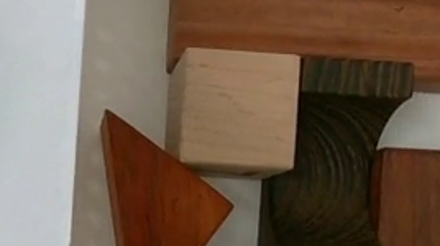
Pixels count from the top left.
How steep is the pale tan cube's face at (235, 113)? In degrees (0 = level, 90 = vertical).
51°
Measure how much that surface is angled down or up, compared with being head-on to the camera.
Up by 16°
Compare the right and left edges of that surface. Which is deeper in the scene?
Right
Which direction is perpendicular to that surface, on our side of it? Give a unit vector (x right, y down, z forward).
x=0.31, y=-0.25, z=-0.92
